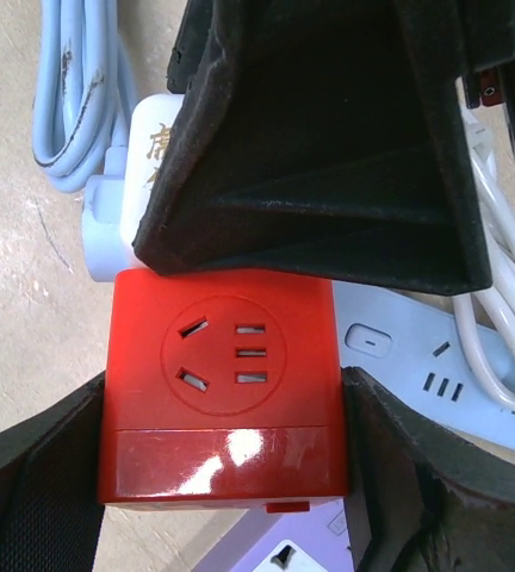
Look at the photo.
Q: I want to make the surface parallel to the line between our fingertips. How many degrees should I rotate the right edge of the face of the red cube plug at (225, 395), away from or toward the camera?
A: turn it toward the camera by 1°
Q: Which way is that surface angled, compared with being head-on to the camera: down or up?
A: up
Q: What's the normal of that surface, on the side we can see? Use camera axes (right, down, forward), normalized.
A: x=0.02, y=-0.37, z=-0.93
